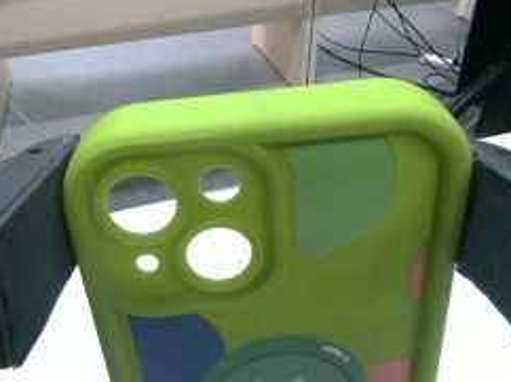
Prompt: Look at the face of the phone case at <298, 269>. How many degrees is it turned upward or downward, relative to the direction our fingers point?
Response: 4 deg down

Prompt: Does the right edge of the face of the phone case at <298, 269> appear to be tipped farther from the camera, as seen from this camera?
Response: yep

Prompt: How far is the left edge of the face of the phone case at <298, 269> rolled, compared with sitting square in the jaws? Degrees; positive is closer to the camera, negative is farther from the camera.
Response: 3

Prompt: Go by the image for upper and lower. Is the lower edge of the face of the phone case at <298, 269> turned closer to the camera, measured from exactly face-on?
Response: nope

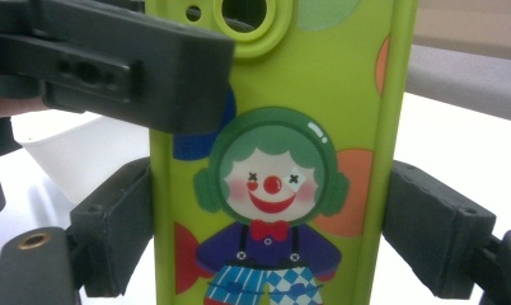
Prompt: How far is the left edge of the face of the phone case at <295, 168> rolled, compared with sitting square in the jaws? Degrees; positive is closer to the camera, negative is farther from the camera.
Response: -2

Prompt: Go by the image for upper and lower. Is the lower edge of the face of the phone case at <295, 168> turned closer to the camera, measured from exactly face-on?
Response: nope

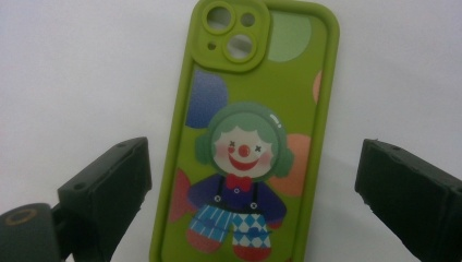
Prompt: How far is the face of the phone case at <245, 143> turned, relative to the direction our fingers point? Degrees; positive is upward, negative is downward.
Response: 19

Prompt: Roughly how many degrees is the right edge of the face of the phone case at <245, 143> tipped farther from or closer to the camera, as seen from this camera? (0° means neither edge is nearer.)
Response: 1 deg closer

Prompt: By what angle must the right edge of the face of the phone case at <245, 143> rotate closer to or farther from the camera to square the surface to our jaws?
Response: turn it 5 deg farther from the camera

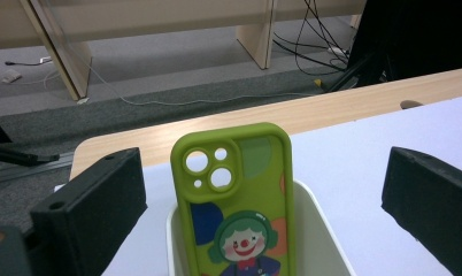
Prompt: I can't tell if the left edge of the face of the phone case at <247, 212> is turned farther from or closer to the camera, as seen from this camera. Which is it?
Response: closer

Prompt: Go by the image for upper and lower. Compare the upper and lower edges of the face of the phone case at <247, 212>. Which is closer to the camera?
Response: upper

